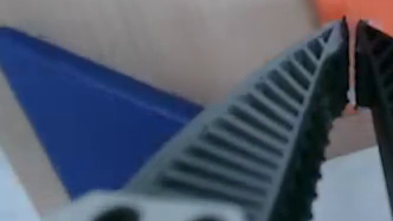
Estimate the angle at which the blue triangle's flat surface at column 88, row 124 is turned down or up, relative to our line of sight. 33° down
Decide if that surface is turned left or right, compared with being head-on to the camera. left
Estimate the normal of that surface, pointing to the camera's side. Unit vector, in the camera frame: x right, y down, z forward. (-0.27, 0.50, -0.82)
